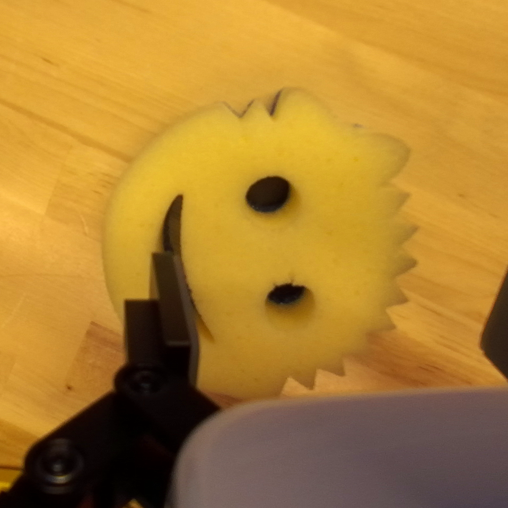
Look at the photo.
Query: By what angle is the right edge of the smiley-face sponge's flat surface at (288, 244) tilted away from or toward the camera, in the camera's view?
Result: 7° away
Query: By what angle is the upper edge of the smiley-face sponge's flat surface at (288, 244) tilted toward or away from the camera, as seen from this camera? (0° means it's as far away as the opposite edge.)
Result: 15° toward
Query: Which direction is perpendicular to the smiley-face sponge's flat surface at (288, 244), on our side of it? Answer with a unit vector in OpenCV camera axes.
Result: [0.06, 0.28, -0.96]
